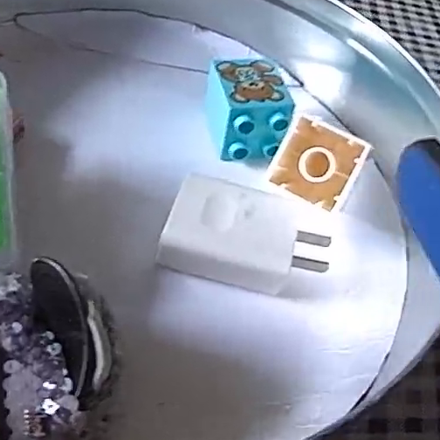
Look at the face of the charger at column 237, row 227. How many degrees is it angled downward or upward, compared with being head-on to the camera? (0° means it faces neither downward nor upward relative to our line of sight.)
Upward by 31 degrees.
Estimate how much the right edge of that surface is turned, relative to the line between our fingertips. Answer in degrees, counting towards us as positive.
-6
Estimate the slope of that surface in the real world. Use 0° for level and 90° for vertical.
6 degrees.
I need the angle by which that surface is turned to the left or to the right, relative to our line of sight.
To the right by 13 degrees.
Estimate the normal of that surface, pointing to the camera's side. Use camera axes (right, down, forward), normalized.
[0.17, -0.52, -0.84]
